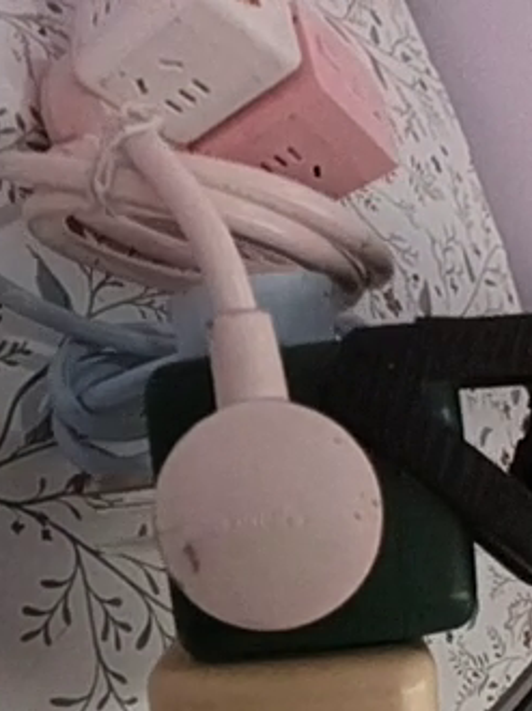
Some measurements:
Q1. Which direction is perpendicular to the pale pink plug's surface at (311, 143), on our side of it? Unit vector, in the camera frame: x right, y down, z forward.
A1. [0.08, 0.77, -0.63]

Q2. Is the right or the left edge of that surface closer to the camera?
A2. the left edge

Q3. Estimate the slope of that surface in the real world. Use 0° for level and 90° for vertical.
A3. 79°

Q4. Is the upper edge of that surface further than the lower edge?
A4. no

